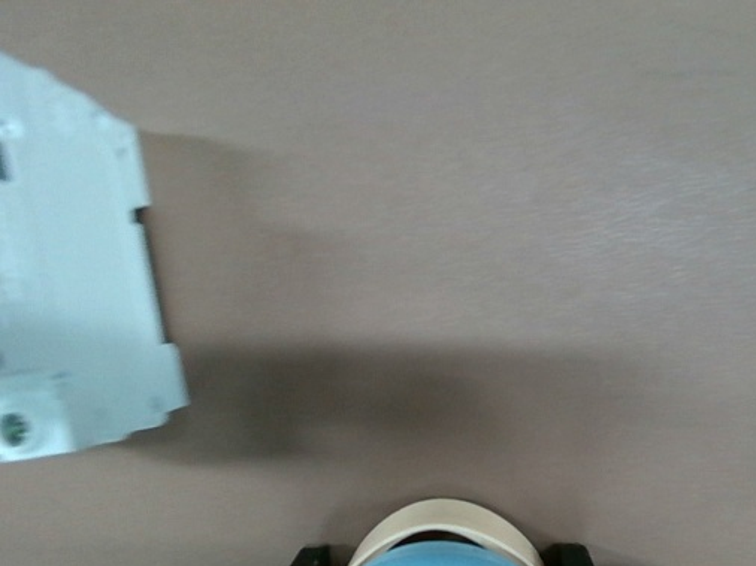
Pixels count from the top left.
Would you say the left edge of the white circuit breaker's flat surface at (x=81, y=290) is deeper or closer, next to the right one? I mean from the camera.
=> Closer.
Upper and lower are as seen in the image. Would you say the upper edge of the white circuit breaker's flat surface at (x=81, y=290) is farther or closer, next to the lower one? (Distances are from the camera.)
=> Farther.
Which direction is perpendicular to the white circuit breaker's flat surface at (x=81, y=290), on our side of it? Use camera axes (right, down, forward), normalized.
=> [0.97, -0.16, -0.20]
